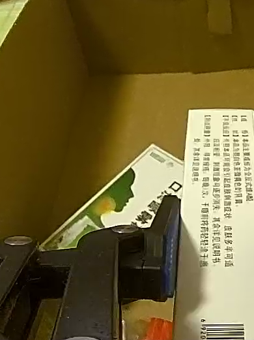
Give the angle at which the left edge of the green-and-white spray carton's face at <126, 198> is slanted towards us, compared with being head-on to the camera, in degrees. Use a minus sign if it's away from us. -14
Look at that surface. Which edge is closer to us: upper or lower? The lower edge.
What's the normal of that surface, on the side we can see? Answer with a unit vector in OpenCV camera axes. x=-0.20, y=-0.61, z=-0.76
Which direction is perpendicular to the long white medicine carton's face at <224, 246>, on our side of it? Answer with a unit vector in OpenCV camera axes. x=-0.20, y=-0.53, z=-0.83
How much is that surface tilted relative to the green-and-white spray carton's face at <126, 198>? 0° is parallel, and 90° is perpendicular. 6 degrees.
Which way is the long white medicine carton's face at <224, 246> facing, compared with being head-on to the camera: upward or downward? Upward.
